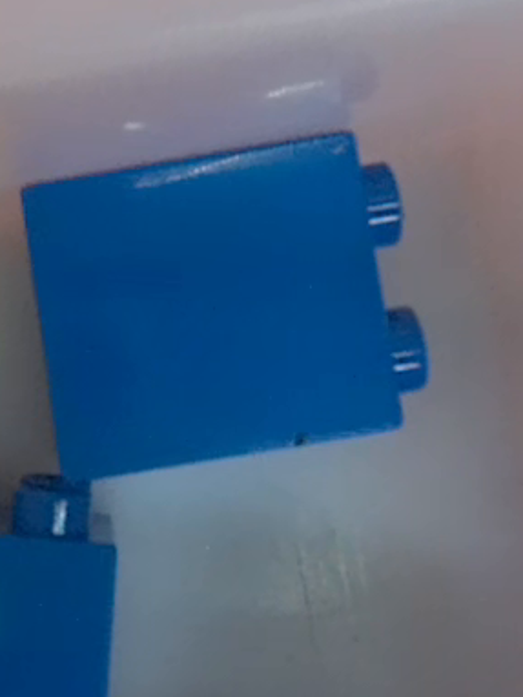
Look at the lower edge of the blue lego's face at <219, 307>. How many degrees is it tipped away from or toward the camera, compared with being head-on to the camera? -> 1° toward the camera
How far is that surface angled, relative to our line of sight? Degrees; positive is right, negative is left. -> 4
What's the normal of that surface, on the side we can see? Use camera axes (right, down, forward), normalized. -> (0.10, 0.01, -0.99)
